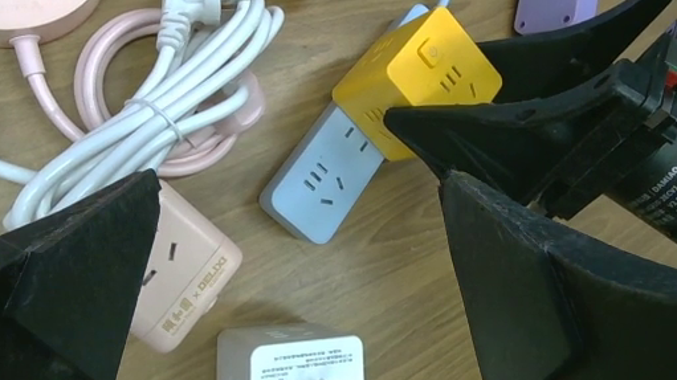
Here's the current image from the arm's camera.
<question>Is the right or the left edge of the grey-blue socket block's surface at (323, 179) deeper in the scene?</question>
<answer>right</answer>
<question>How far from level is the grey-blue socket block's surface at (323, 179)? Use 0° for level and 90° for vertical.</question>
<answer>1 degree</answer>
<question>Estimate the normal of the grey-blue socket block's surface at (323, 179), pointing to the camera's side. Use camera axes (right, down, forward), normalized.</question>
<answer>[0.47, -0.03, -0.88]</answer>
